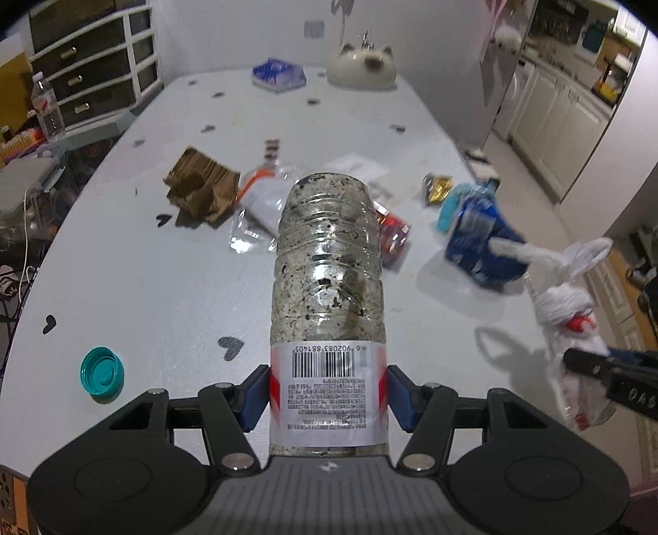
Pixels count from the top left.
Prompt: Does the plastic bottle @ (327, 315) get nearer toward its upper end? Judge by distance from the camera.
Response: No

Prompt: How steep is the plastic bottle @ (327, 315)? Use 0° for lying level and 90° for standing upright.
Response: 9°

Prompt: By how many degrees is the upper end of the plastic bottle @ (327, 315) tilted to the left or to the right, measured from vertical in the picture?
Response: 0°

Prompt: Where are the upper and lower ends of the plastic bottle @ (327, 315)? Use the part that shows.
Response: (327, 173) and (327, 456)

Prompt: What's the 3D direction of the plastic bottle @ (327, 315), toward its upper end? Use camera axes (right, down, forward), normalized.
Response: [0.00, -0.89, 0.46]

